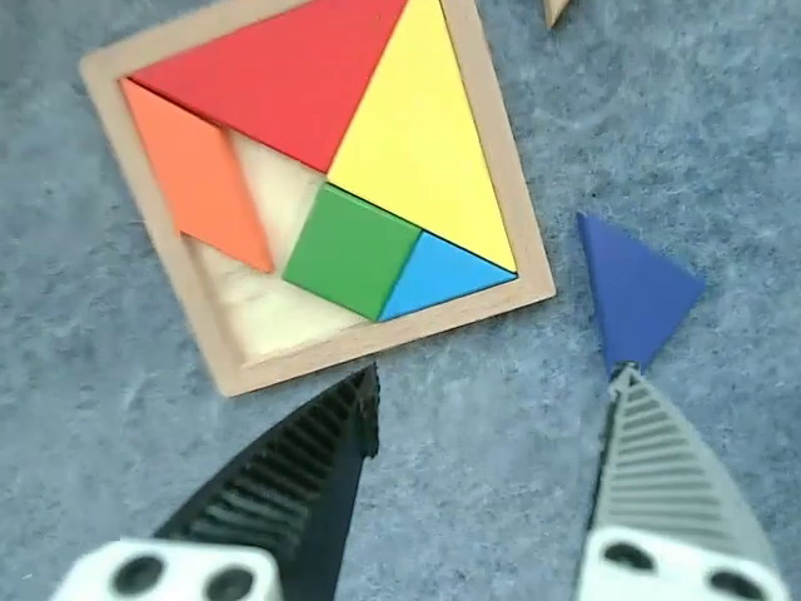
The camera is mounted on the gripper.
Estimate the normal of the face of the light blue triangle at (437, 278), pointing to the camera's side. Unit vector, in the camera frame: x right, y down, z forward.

(-0.05, 0.28, -0.96)

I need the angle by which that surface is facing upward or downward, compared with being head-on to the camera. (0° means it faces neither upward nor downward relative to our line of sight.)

down by 14°

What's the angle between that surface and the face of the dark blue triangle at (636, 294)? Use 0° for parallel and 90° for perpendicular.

3°

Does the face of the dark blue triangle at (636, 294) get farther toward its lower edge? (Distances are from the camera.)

yes

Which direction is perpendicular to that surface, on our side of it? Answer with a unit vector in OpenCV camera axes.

(-0.08, 0.24, -0.97)

